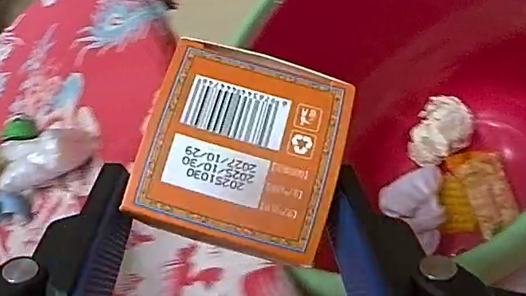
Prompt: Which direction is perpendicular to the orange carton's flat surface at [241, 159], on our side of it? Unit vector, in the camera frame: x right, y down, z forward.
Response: [0.12, -0.25, -0.96]

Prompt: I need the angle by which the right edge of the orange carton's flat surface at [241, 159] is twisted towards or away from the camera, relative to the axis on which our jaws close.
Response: away from the camera by 3 degrees

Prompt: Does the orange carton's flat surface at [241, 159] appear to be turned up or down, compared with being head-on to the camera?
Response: up

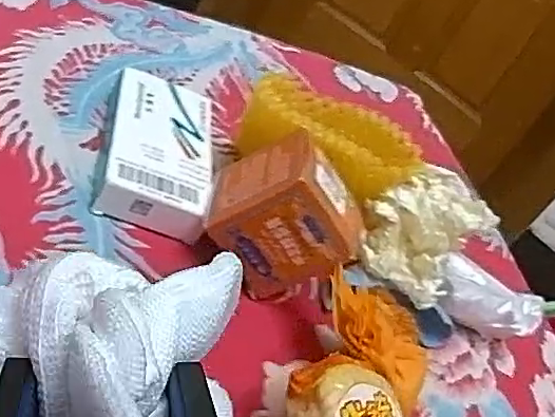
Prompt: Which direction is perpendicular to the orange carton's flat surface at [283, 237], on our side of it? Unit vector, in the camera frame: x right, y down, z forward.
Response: [-0.06, 0.55, -0.83]

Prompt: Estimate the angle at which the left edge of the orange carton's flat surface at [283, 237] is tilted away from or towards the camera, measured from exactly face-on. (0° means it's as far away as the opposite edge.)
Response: away from the camera by 4 degrees

